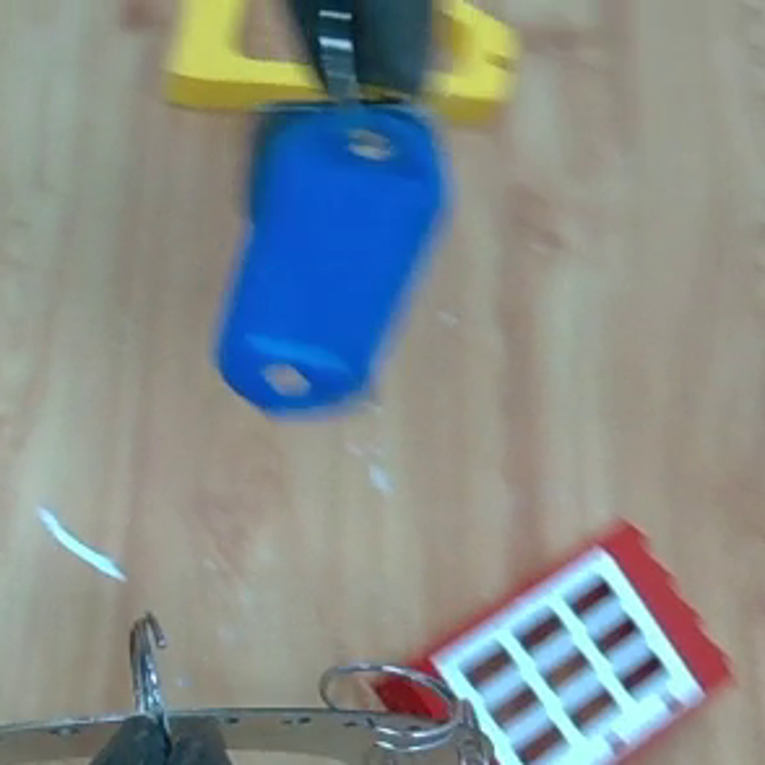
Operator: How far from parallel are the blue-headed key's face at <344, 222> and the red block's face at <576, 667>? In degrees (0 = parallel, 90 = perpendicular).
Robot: 57 degrees
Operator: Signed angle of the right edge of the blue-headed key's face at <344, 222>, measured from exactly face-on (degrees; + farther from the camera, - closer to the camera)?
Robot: 1
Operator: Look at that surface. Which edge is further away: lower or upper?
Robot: the lower edge
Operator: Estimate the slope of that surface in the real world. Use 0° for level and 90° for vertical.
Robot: 57 degrees
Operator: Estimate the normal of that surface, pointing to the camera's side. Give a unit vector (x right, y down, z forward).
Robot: (0.03, 0.50, -0.87)
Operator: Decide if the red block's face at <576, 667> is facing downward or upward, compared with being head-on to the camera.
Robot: upward
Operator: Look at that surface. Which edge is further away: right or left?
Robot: the right edge
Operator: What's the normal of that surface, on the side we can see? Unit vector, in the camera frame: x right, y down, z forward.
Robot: (0.31, -0.42, -0.85)
